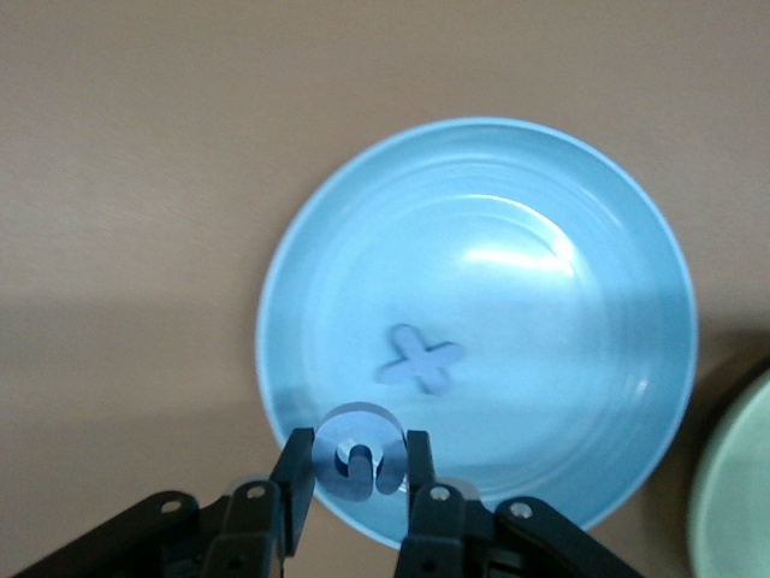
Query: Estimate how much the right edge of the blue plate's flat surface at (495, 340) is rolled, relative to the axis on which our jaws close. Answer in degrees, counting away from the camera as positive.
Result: 4
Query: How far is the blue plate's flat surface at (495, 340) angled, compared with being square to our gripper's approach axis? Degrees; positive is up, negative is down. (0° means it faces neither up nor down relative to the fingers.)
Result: 2
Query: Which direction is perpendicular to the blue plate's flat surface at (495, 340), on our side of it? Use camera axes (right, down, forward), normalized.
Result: (0.06, 0.03, -1.00)
